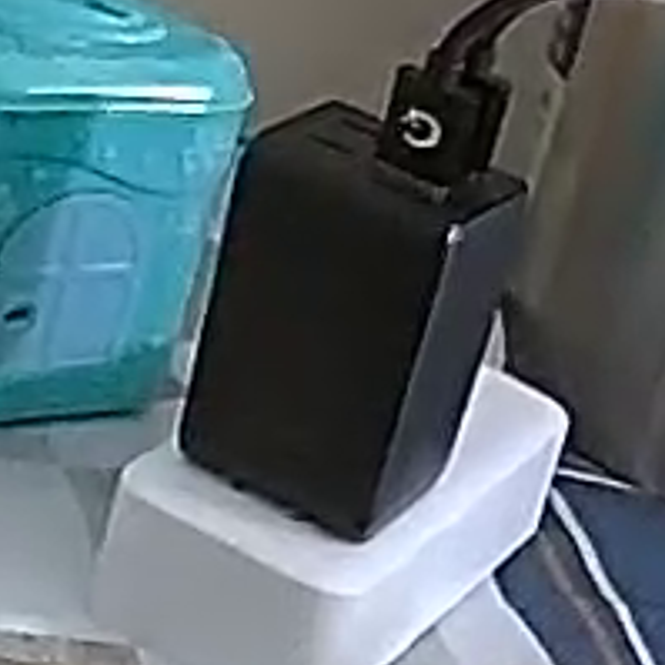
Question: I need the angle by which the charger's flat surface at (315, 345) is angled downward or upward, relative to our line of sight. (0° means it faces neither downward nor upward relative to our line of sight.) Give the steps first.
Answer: Normal (right, down, forward): (-0.39, 0.29, -0.88)
Result: 19 degrees down

